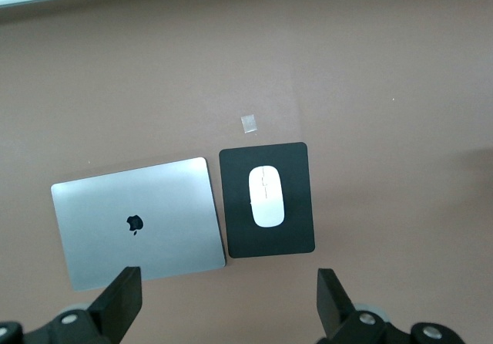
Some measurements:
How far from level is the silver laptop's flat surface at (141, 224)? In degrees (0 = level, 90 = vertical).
1°
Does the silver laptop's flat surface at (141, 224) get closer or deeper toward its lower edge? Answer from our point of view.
deeper
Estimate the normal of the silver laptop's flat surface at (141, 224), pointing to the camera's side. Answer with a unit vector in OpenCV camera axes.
[-0.04, 0.10, -0.99]
